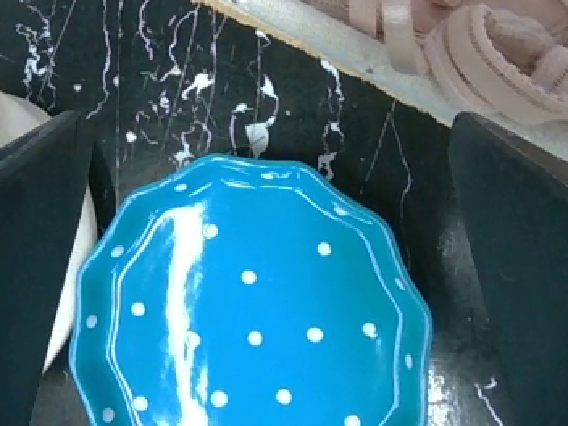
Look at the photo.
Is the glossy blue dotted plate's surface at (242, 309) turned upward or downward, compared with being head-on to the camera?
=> downward
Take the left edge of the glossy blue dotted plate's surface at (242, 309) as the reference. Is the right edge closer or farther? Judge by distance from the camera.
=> closer
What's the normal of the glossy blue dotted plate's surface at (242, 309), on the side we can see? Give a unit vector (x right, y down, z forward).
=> x=-0.20, y=0.11, z=-0.97
